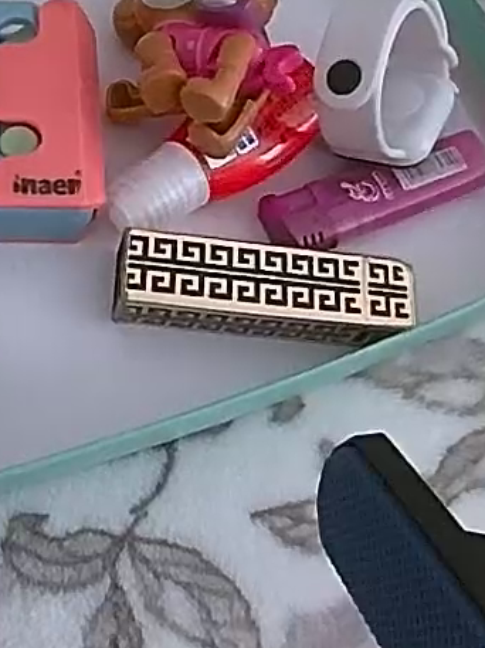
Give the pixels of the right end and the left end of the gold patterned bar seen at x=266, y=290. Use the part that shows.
x=416, y=310 and x=115, y=268
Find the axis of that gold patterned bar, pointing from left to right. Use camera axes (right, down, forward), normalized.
(0.96, 0.14, 0.24)
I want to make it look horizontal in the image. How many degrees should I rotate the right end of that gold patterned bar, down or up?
Turn it 8° up
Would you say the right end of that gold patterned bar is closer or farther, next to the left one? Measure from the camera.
Farther
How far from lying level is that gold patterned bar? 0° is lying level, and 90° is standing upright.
0°
